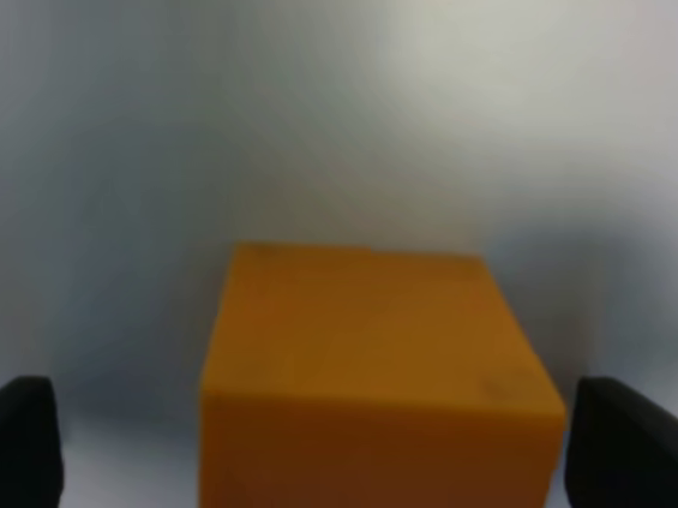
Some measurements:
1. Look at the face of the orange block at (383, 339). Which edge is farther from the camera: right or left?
The right edge.
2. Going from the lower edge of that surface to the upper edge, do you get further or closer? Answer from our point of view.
Further.
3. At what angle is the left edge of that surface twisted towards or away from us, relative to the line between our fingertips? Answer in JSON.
{"direction": "towards", "degrees": 4}
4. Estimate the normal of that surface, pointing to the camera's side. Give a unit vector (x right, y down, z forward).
[0.09, -0.90, -0.43]
